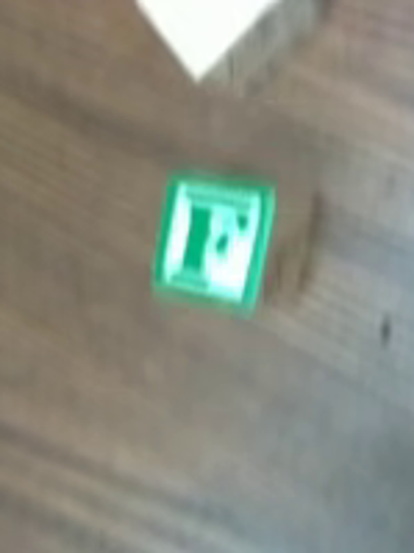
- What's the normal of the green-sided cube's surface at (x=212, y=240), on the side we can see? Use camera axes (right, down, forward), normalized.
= [-0.45, 0.05, -0.89]
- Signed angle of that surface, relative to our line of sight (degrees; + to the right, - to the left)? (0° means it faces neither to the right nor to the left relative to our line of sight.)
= -26
